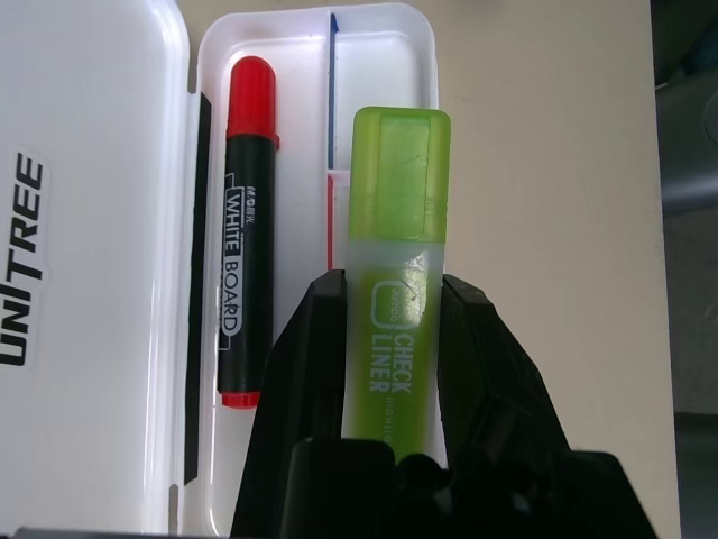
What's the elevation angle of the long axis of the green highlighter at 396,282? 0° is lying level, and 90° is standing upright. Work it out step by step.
Ends: upper 403,107; lower 387,459
Axis, lower to upper (right, down, forward): x=0.04, y=-1.00, z=-0.02
Up: x=-0.06, y=-0.13, z=-0.99
Result: 8 deg.

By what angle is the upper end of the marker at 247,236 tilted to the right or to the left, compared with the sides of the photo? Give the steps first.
Ends: upper 252,56; lower 243,408
Result: 1 deg to the right.

